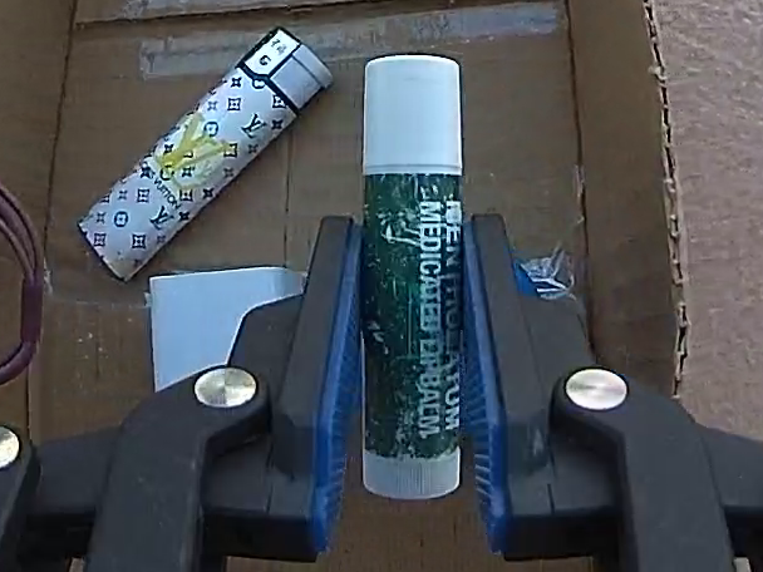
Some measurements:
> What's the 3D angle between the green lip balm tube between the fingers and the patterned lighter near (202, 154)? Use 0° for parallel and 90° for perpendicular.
45 degrees
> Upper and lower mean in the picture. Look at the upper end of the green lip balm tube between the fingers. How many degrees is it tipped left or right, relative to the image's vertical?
0 degrees
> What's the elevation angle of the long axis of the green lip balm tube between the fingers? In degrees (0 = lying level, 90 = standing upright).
10 degrees
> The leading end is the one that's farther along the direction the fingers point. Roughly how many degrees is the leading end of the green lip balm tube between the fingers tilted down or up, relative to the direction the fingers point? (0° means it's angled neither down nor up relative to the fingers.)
up by 61 degrees
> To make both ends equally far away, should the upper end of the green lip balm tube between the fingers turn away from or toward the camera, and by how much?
turn it away from the camera by 4 degrees
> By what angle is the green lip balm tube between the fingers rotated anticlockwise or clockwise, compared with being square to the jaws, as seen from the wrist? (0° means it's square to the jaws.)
0 degrees
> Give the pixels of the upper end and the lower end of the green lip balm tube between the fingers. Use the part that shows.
(409, 53) and (411, 499)
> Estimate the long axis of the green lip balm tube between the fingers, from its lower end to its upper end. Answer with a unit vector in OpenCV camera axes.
x=0.00, y=-1.00, z=-0.08
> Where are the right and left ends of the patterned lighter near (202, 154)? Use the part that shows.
(310, 49) and (96, 260)
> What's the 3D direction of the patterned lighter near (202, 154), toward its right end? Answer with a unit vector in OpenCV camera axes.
x=0.70, y=-0.71, z=-0.06
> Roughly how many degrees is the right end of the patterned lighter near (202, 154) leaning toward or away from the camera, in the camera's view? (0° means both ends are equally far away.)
toward the camera by 6 degrees
